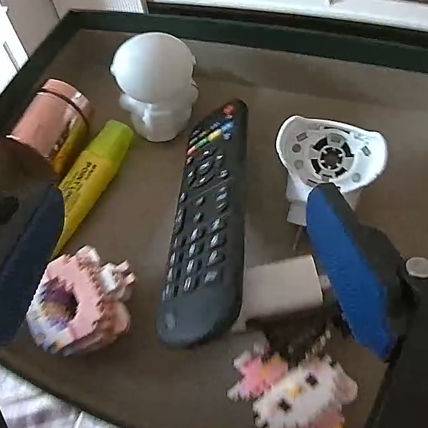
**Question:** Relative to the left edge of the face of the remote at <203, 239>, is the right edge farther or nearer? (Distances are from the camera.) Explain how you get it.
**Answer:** Normal (right, down, forward): [-0.65, -0.47, -0.60]
Result: Nearer

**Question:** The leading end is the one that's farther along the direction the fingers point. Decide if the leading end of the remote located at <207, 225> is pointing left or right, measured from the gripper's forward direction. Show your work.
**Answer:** Ends: upper <221, 97>; lower <191, 350>
Axis, lower to upper (right, down, forward): [0.08, -0.82, 0.57]
Fingers: [-0.07, -0.55, 0.84]
Result: Right

